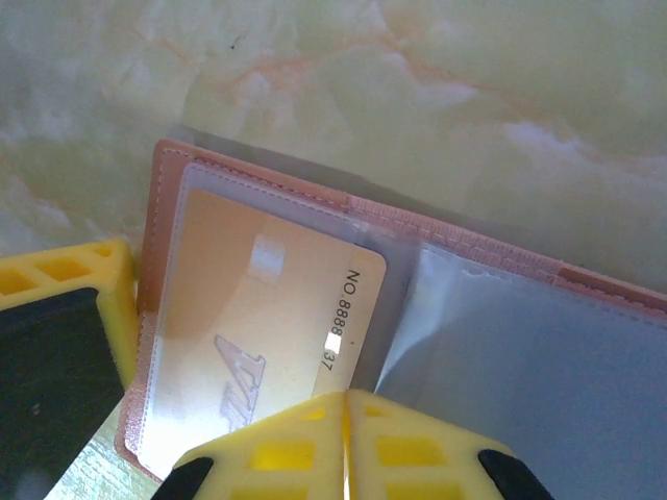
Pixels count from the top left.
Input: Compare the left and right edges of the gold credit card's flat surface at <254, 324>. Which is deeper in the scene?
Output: the left edge
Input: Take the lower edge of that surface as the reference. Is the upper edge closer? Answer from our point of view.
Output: yes
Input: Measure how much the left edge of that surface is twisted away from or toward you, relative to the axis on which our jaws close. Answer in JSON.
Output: {"direction": "away", "degrees": 24}
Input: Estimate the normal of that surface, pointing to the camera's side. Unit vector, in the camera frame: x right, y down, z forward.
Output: [-0.42, 0.14, -0.90]
